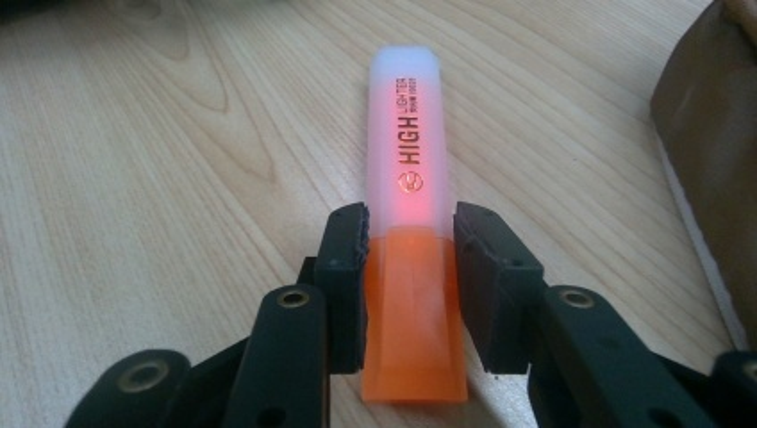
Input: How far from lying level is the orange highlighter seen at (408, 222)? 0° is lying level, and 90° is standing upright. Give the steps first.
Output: Ends: lower (411, 402); upper (405, 46)
Axis, upper to lower (right, down, forward): [-0.02, 0.89, -0.46]
Up: [-0.02, -0.52, -0.86]
Result: 4 deg
